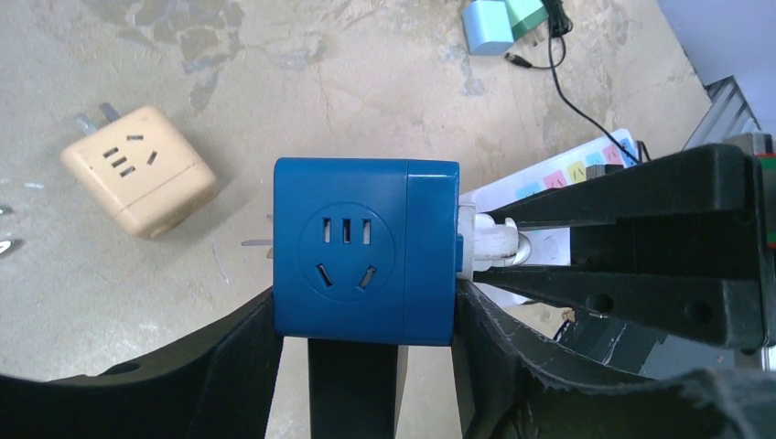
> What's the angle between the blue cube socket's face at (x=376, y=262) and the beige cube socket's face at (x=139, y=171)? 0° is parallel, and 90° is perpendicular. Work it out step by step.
Normal (right, down, forward): x=-0.11, y=0.02, z=-0.99
Other normal: x=0.40, y=-0.10, z=-0.91
Result: 30 deg
